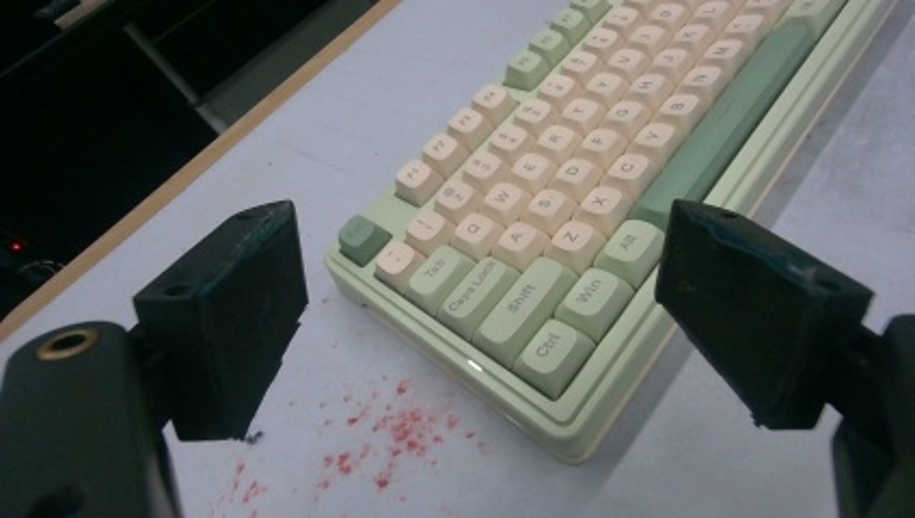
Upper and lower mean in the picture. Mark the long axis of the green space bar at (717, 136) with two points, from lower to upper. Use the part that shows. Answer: (645, 226) and (808, 23)
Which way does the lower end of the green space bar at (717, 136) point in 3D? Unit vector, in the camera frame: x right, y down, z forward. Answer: x=-0.66, y=0.71, z=-0.25
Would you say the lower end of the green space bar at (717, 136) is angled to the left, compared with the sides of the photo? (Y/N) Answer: Y
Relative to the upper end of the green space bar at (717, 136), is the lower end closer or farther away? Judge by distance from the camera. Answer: closer
